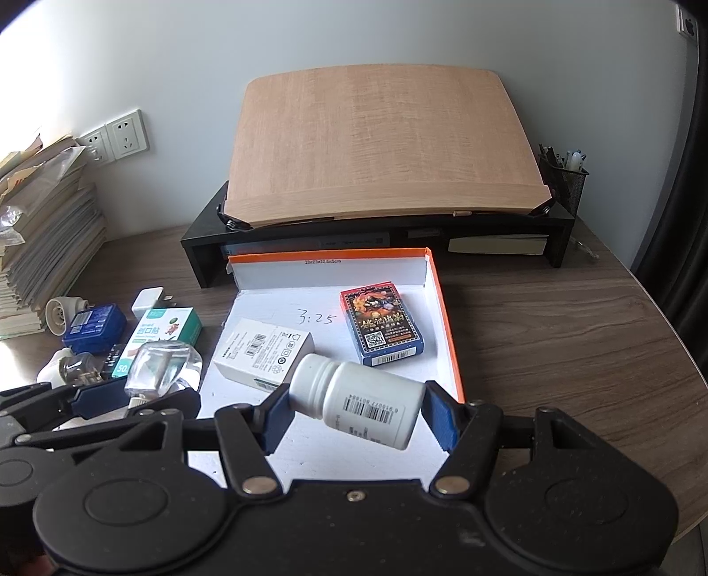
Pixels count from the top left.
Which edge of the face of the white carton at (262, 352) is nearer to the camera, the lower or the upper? lower
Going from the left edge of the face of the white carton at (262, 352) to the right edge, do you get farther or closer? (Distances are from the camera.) closer
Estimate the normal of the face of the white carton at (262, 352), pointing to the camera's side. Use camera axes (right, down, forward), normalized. x=-0.10, y=-0.75, z=-0.65
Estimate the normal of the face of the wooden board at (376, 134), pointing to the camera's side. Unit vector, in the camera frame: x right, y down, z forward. x=-0.05, y=-0.26, z=-0.96
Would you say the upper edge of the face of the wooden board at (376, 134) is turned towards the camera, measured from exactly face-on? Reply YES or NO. NO
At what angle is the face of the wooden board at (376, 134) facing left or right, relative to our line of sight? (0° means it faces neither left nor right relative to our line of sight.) 0 degrees
